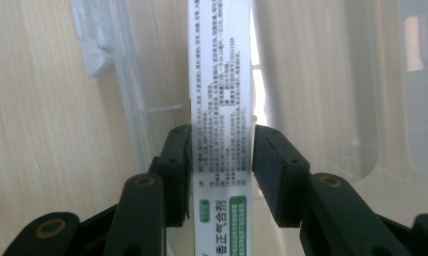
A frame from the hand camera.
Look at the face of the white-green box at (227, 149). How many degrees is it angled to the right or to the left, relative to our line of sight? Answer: Right by 8 deg
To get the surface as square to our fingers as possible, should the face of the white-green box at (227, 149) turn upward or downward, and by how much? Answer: Turn it down by 14 deg
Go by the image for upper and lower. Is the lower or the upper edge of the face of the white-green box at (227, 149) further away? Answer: Lower
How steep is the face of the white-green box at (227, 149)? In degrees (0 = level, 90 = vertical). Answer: 4 deg
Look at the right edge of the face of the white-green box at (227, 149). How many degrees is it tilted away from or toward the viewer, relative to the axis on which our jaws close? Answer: Away by 1 deg
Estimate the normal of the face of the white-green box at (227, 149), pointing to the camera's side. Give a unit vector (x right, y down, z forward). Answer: x=0.08, y=0.08, z=-0.99
